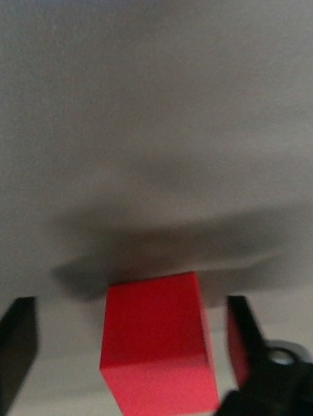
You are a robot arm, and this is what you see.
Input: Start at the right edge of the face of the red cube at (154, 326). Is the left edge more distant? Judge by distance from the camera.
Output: yes
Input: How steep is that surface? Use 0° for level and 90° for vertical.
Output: 82 degrees
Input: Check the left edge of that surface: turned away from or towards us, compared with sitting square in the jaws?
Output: away
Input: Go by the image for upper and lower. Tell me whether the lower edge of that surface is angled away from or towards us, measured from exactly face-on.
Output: towards
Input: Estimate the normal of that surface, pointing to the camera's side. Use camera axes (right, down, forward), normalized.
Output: x=-0.20, y=-0.66, z=-0.73
